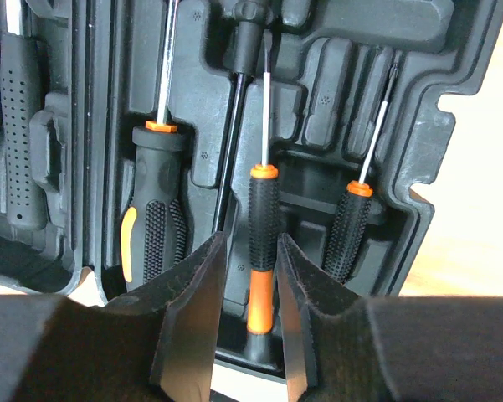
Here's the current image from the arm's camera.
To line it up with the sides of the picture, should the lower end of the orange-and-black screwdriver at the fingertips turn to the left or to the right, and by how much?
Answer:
Turn it right by 1°
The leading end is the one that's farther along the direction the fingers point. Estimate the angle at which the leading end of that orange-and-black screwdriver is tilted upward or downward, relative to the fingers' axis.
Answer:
Up by 52°
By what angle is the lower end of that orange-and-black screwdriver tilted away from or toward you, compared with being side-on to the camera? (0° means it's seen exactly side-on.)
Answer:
Away by 14°
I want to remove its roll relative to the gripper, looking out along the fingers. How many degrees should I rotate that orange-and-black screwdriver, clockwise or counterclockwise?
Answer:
Turn it CCW by 2°
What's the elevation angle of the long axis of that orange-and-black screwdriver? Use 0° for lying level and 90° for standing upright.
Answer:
3°
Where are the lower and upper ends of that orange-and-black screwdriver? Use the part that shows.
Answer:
<260, 362> and <268, 31>
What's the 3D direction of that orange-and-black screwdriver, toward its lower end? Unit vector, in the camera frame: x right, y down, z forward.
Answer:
(-0.02, 0.98, 0.21)
